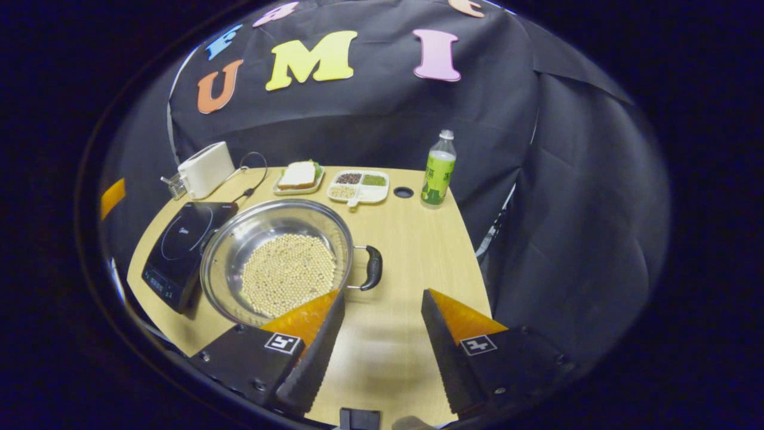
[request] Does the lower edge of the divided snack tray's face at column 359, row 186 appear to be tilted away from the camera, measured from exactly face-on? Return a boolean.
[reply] false
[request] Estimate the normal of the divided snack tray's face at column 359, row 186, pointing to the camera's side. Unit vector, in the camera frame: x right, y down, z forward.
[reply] [0.05, -0.73, -0.68]
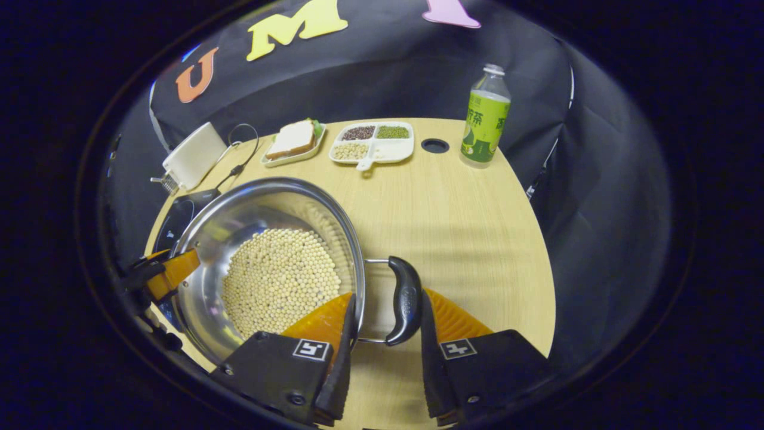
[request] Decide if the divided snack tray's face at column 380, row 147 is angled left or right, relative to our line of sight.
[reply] left
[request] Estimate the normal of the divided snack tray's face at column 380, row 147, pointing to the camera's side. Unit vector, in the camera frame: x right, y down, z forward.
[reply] [-0.09, -0.55, -0.83]
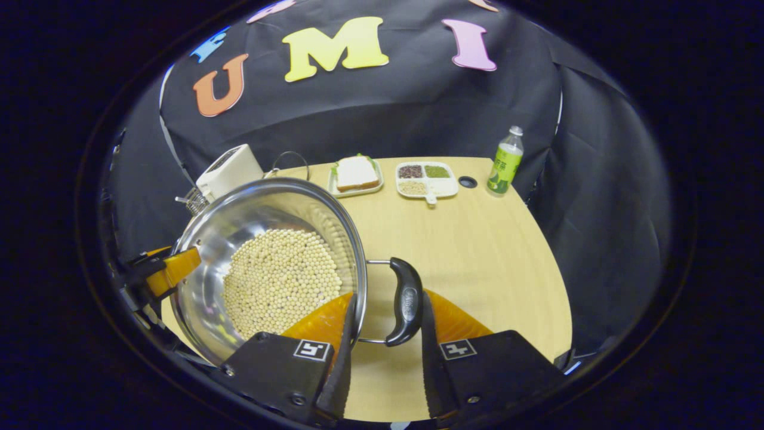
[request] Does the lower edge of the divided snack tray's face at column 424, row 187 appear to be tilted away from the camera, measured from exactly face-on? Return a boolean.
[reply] false
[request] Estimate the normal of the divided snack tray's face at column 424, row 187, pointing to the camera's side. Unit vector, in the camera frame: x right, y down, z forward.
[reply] [-0.08, -0.64, -0.76]
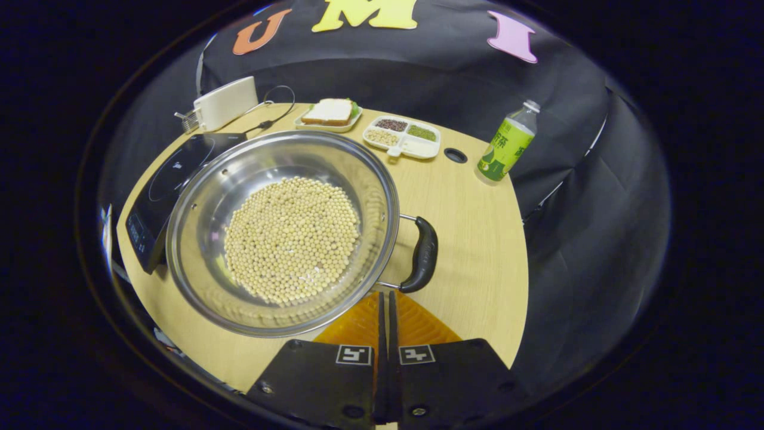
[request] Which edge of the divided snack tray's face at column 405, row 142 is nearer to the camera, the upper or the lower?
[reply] lower
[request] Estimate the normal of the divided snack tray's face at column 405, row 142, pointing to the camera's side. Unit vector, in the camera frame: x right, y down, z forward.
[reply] [0.14, -0.54, -0.83]
